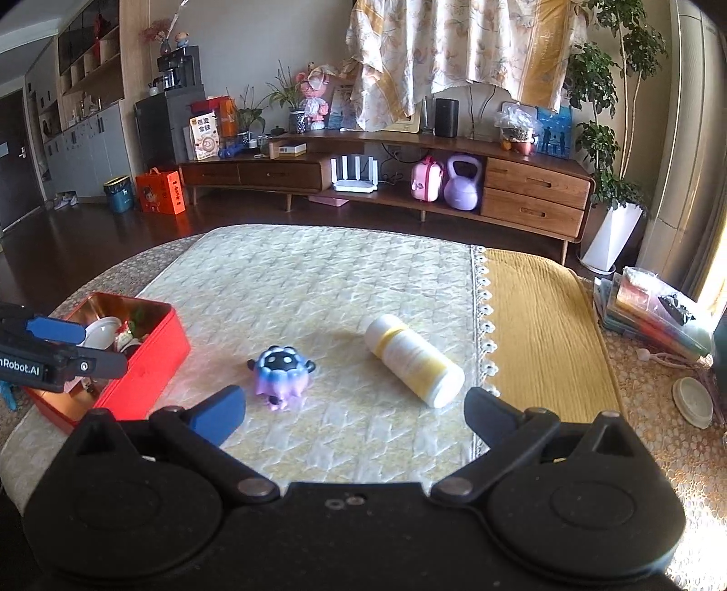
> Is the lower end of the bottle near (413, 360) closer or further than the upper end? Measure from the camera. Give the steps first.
Ends: lower (452, 399); upper (373, 320)
Axis, upper to lower (right, down, forward): [0.55, 0.52, -0.66]
Result: Closer.
